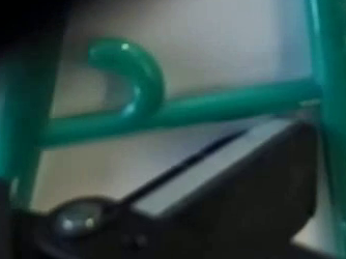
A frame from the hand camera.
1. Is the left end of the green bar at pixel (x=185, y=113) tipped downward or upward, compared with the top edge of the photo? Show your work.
Ends: left (x=41, y=137); right (x=319, y=90)
Result: Downward
